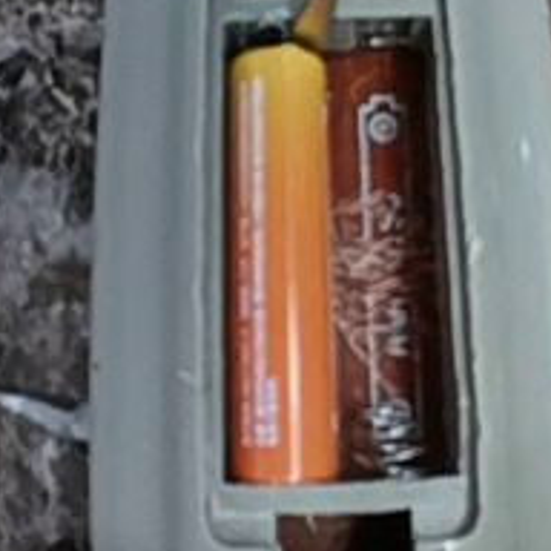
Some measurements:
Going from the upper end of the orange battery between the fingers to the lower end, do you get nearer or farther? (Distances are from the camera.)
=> nearer
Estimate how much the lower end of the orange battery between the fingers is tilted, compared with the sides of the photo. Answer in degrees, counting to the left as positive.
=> -2
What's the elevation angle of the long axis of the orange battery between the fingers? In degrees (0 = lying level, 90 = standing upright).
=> 1 degree
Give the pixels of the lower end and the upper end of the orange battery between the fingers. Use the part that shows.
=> column 287, row 482 and column 272, row 44
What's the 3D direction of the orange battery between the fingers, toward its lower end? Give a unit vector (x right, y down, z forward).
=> [0.03, 0.99, -0.13]
